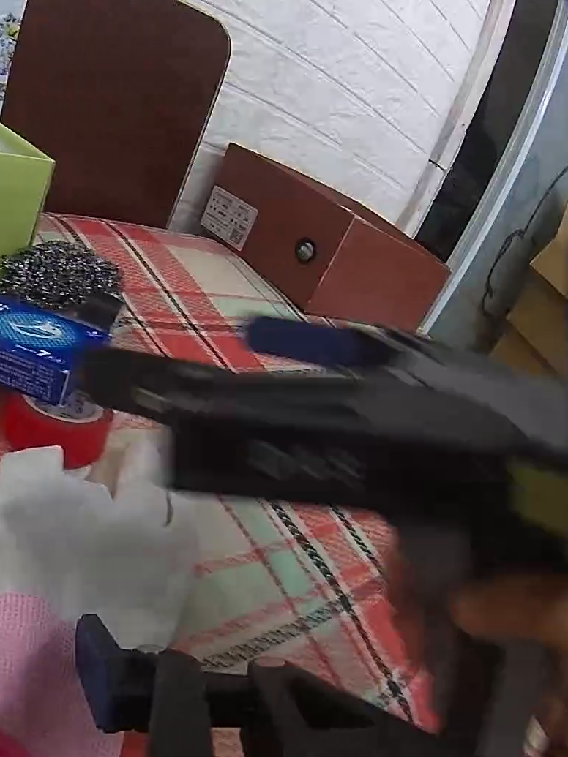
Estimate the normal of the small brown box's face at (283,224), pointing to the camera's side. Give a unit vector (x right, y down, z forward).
(-0.59, 0.02, -0.81)

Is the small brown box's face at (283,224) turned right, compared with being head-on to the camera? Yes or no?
no

